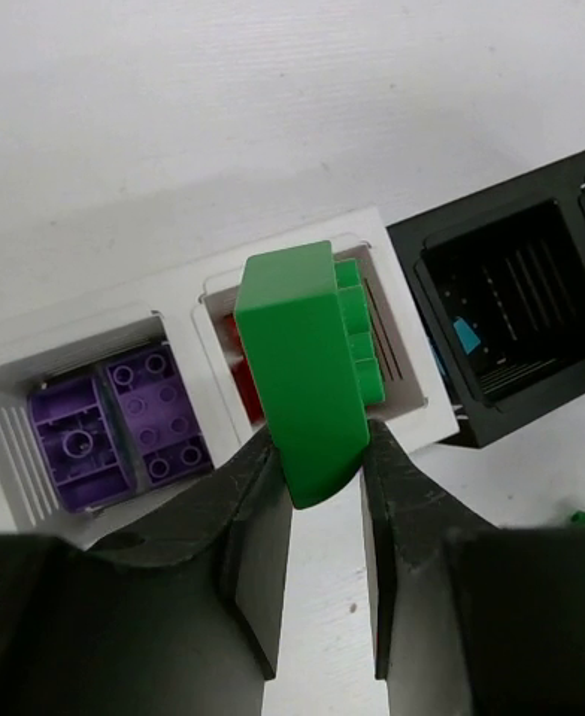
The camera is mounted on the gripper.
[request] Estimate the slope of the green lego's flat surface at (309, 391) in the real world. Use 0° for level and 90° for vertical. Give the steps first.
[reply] Normal (right, down, forward): [-0.05, 0.48, -0.88]
Up: [0.15, -0.09, -0.99]
Result: 36 deg
